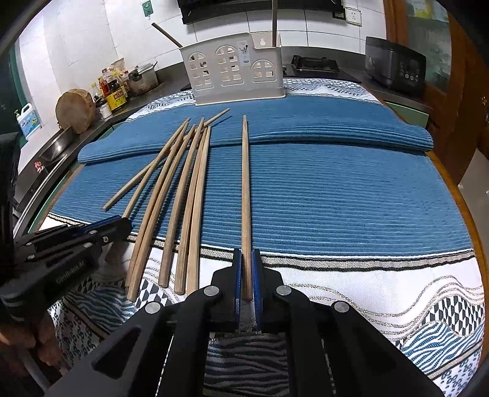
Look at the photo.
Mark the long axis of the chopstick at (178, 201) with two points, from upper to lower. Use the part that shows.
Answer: (203, 117) and (162, 287)
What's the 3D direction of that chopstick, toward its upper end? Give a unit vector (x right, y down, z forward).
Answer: [-0.03, -0.76, 0.64]
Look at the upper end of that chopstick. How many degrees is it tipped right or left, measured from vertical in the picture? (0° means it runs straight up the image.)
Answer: right by 14°
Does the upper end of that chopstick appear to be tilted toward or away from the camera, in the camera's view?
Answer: away
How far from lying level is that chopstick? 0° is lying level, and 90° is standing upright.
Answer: 2°
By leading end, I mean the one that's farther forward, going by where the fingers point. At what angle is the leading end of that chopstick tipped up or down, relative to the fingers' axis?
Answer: up by 38°
